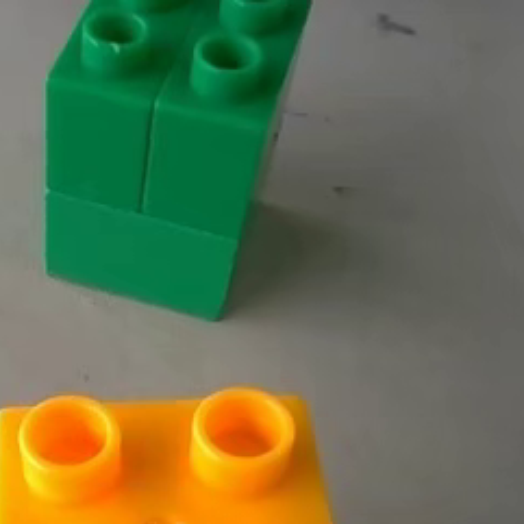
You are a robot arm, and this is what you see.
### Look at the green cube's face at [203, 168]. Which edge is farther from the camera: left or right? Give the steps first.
Normal (right, down, forward): [-0.17, 0.65, -0.74]
Result: Left

